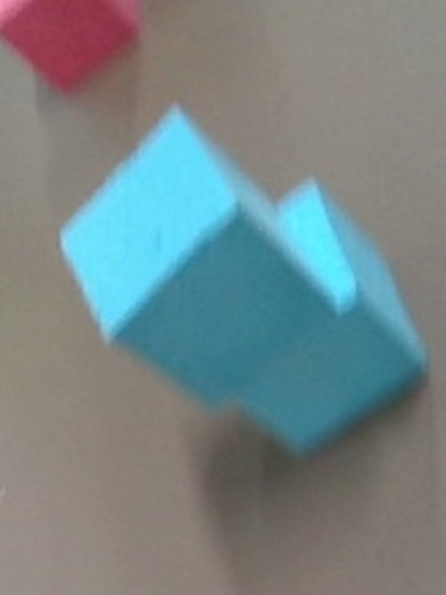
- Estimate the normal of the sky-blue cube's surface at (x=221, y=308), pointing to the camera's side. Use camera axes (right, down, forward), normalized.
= (0.34, 0.68, -0.65)
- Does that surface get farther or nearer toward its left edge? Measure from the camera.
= nearer
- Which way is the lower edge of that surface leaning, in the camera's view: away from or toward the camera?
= away from the camera
